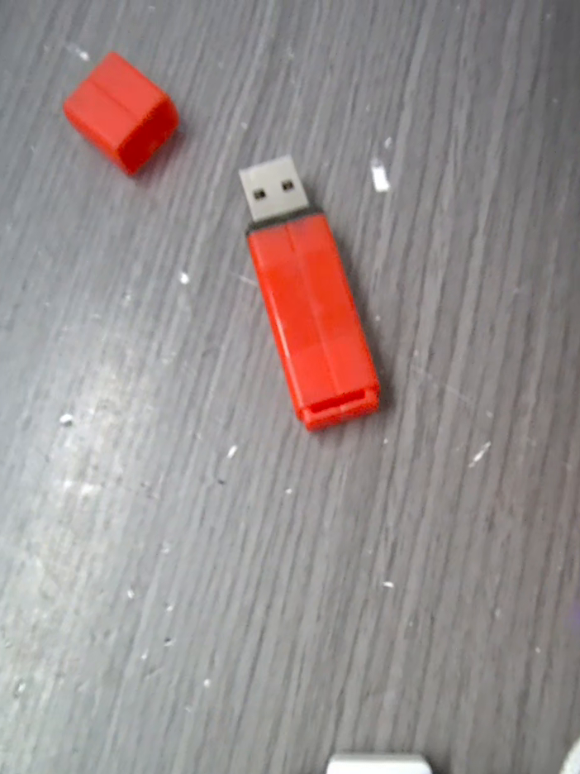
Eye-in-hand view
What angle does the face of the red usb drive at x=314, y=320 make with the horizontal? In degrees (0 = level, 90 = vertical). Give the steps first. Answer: Normal (right, down, forward): [-0.14, -0.36, -0.92]
Up: [-0.14, -0.37, -0.92]
Result: 1 degree
